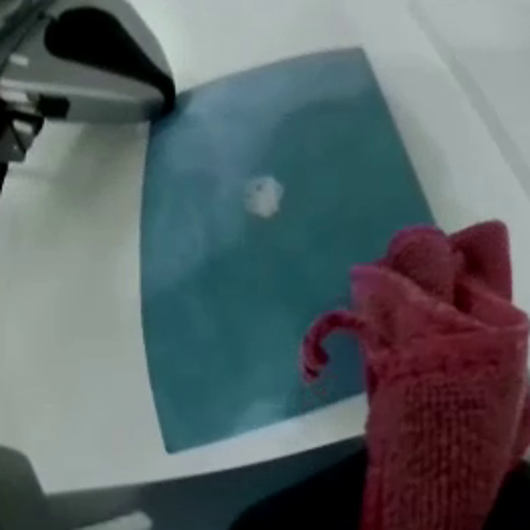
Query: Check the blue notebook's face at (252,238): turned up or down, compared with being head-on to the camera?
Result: up
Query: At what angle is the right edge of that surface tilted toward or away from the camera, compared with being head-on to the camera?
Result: 24 degrees toward the camera
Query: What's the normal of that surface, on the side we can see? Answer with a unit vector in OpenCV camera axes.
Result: (-0.35, -0.33, -0.88)
